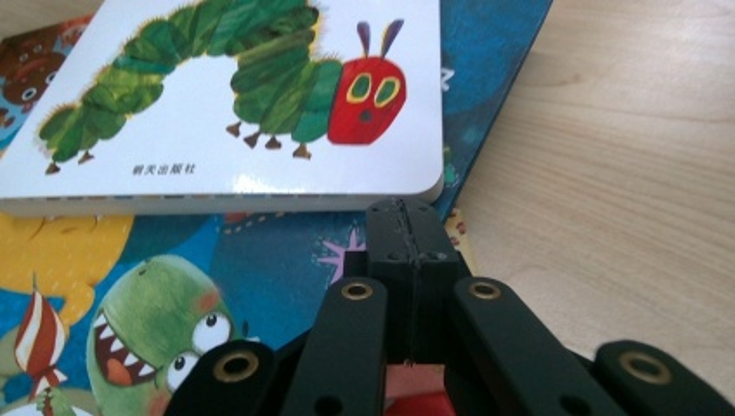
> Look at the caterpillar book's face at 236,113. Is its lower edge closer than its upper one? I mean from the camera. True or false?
true
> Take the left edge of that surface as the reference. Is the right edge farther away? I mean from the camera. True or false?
false
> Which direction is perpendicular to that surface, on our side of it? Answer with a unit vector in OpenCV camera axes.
(-0.16, -0.48, -0.86)
